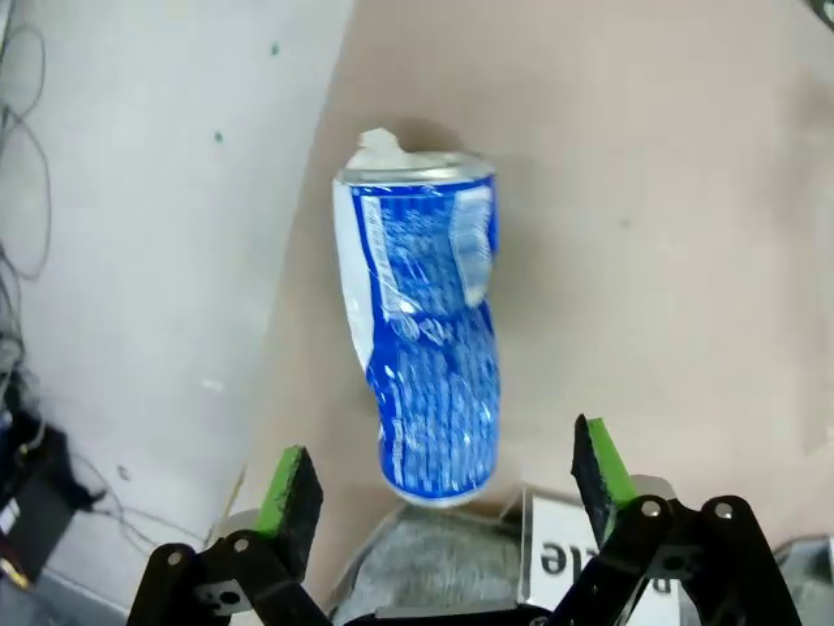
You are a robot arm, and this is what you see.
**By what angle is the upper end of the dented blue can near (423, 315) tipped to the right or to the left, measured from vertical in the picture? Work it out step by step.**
Ends: upper (393, 125); lower (451, 505)
Result: To the left by 9 degrees

